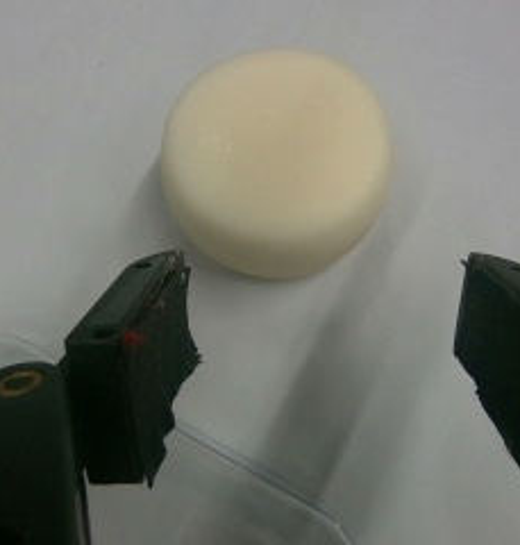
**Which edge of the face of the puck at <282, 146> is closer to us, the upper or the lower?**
The lower edge.

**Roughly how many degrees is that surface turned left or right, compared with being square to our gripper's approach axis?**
Right by 1 degree.

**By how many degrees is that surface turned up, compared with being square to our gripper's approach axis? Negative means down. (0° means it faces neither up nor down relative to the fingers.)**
34

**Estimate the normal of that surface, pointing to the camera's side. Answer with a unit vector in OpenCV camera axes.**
x=-0.02, y=-0.27, z=-0.96

